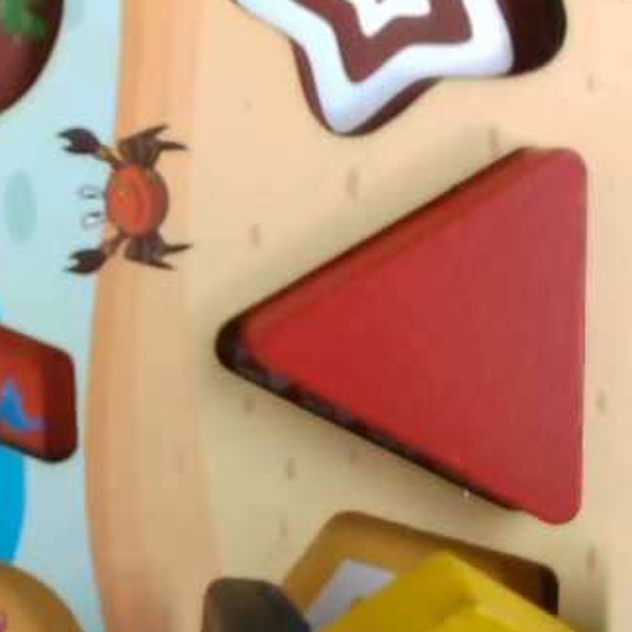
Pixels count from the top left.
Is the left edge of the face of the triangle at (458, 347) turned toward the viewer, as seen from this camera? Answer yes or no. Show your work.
Normal (right, down, forward): (0.20, 0.08, -0.98)
Result: Yes
